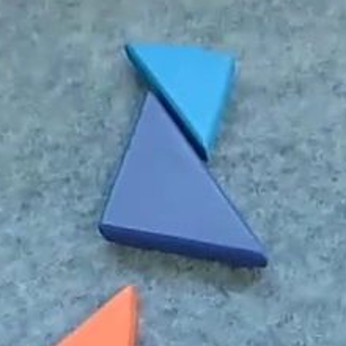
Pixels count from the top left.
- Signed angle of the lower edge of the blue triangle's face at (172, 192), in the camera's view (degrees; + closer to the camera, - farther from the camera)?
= 34
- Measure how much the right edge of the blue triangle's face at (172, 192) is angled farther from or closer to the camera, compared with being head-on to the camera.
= Closer to the camera by 13°.
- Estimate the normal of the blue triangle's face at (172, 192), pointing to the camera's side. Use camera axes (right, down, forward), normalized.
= [-0.18, -0.57, -0.80]
